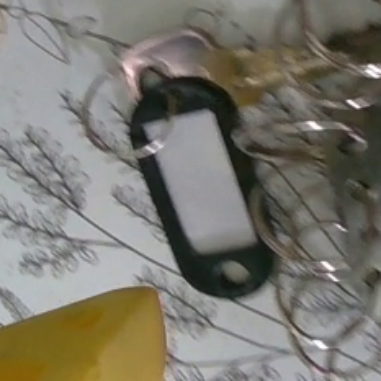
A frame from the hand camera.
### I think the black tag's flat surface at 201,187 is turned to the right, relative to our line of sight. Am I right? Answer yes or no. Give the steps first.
Normal (right, down, forward): [-0.22, 0.44, -0.87]
Result: no

